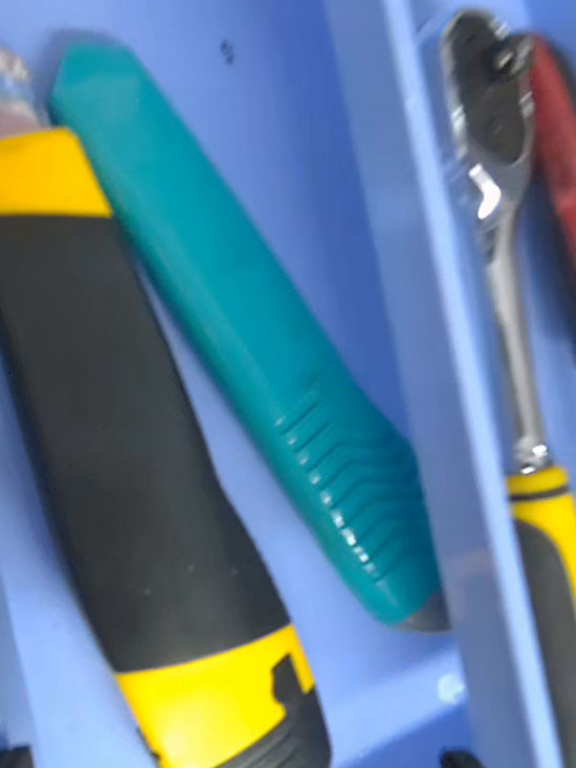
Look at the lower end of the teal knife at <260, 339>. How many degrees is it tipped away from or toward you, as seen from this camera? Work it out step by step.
Ends: lower <438, 621>; upper <75, 46>
Axis, upper to lower (right, down, forward): (0.55, 0.82, 0.19)
Result: 8 degrees away.
